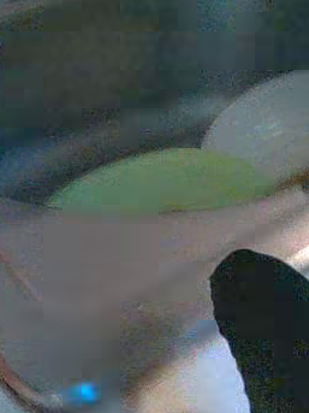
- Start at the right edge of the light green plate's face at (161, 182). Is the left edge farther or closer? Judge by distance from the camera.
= Closer
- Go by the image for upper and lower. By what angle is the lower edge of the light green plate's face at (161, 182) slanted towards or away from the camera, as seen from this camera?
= Towards by 52°
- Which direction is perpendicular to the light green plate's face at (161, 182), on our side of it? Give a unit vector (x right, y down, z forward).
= [0.08, -0.75, -0.65]
